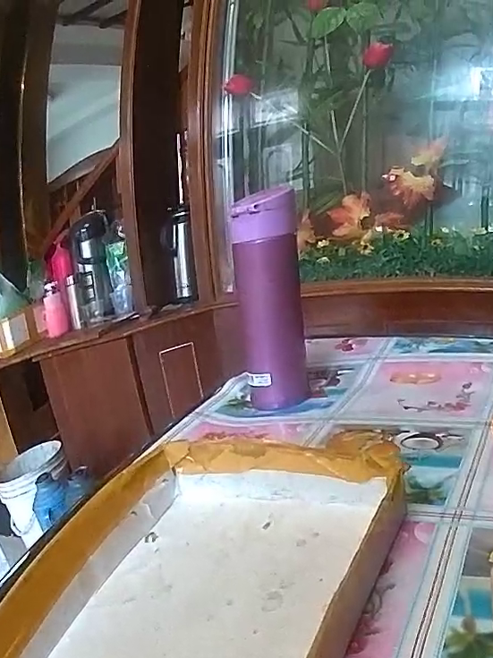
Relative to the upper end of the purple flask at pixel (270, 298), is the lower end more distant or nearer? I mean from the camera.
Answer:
More distant.
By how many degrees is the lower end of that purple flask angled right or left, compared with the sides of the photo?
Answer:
Right by 5°.
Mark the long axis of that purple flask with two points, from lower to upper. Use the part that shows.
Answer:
(282, 408) and (263, 189)
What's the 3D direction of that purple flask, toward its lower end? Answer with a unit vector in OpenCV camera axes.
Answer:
[0.16, 0.97, 0.18]
